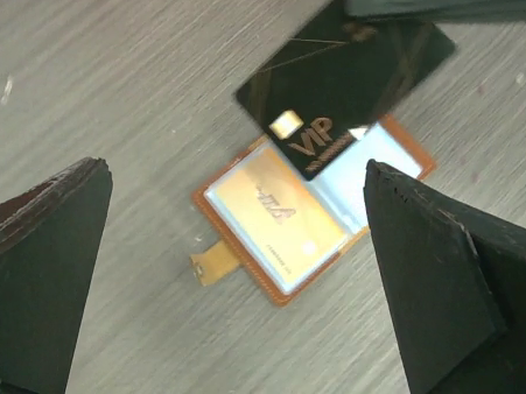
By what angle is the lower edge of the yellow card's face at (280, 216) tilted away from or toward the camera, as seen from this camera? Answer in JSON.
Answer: {"direction": "toward", "degrees": 7}
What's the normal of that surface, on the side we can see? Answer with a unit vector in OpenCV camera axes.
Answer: x=-0.02, y=-0.16, z=-0.99
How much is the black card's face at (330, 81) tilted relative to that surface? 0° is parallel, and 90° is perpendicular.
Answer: 30°
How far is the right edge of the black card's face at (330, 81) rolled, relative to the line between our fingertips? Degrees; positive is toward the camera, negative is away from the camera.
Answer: 24
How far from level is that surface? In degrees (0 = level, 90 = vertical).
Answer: 30°
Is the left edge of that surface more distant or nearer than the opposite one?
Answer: More distant
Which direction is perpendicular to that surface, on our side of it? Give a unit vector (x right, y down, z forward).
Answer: x=-0.37, y=0.22, z=-0.90
